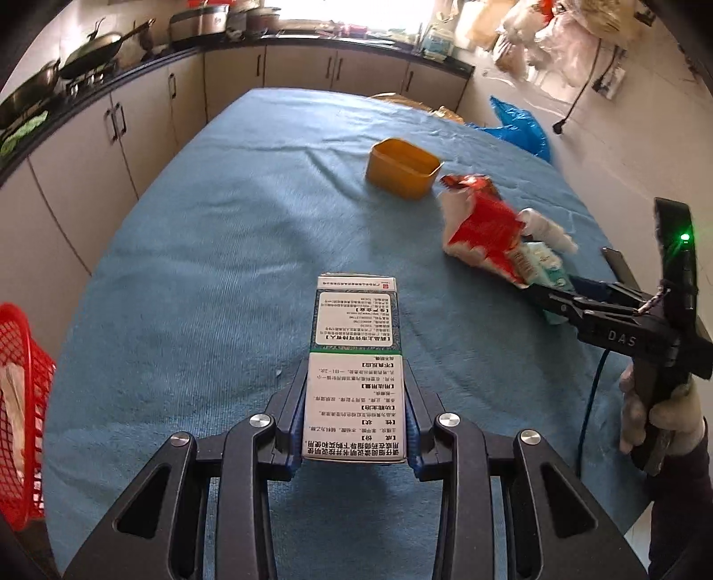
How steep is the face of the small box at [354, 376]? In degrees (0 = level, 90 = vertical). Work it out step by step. Normal (right, down, forward): x=0.05, y=-0.59, z=-0.81
Up: x=0.19, y=-0.57, z=-0.80
Result: 8 deg
